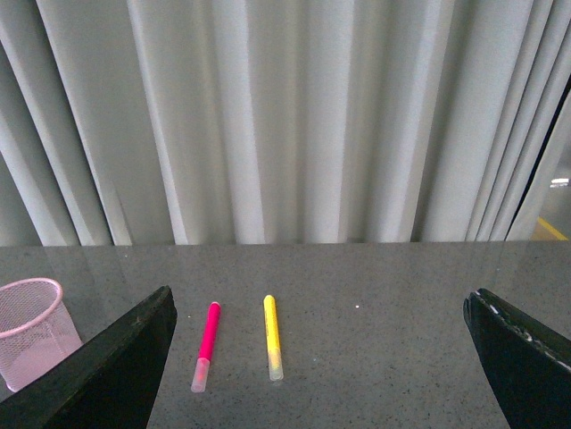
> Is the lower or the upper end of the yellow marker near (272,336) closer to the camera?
lower
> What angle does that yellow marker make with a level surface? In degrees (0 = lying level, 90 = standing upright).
4°
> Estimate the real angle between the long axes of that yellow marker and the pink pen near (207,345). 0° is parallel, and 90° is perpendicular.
7°
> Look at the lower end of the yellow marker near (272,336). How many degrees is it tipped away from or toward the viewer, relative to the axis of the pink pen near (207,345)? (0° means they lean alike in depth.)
3° toward
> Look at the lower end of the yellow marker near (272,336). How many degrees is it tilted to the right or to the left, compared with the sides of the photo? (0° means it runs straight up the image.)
6° right
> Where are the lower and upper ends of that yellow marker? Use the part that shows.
(276,380) and (268,295)
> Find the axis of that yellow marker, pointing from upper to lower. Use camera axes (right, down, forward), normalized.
x=0.11, y=0.51, z=-0.86
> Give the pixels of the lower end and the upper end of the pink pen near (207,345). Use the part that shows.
(197,392) and (216,302)
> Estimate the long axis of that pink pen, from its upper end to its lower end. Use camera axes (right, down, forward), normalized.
x=-0.01, y=0.56, z=-0.83
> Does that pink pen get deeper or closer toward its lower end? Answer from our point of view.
closer
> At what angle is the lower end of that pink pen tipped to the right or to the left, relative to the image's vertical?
12° left
